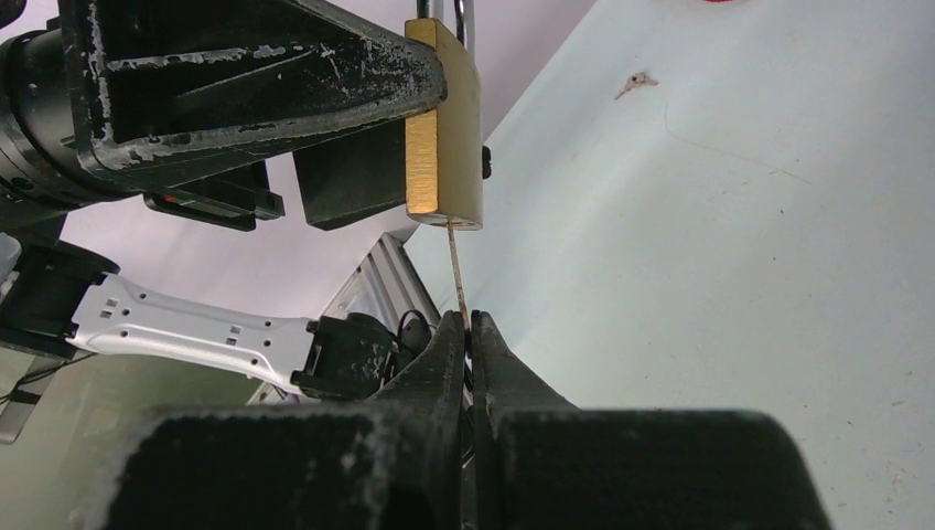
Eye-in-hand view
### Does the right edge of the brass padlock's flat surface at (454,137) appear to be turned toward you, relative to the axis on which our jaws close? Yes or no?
No

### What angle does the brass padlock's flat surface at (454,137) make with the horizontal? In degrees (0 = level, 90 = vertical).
68°

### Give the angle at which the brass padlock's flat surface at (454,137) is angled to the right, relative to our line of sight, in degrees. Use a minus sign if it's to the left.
64

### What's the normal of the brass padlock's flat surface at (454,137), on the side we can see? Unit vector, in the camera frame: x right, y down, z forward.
(0.90, 0.04, -0.42)

